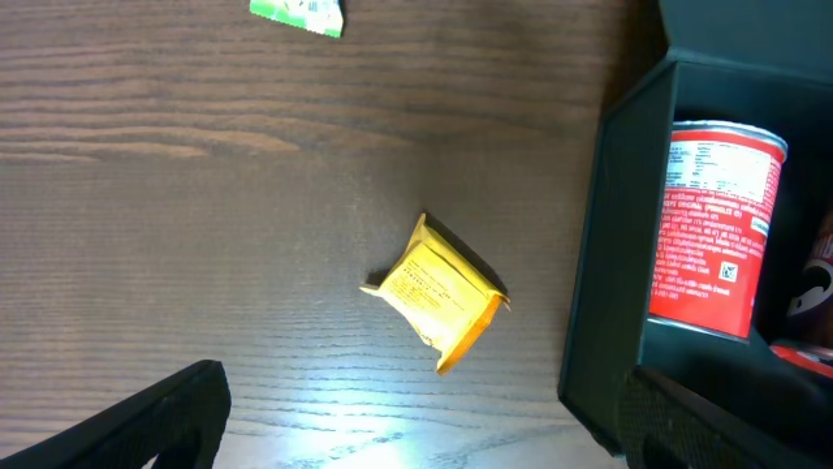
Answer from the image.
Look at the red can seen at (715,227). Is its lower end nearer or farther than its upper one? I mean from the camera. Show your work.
Ends: lower (696,330); upper (735,120)
Axis, upper to lower (right, down, forward): (-0.25, 0.96, -0.10)
Result: nearer
